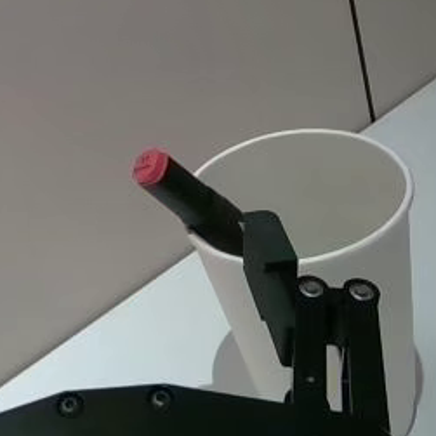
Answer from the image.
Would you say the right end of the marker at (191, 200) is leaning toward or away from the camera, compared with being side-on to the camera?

Away.

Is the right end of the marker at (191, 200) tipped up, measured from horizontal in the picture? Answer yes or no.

No.

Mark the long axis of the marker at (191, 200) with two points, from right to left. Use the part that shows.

(246, 246) and (137, 157)

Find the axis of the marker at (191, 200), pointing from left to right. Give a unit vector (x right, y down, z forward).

[0.65, 0.52, 0.56]

